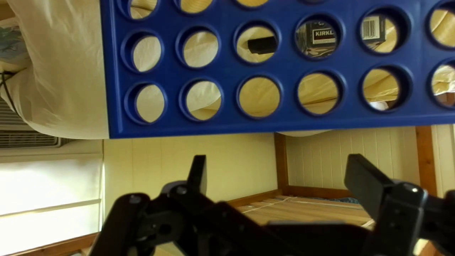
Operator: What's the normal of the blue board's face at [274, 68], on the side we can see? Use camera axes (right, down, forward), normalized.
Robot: [-0.14, 0.01, -0.99]
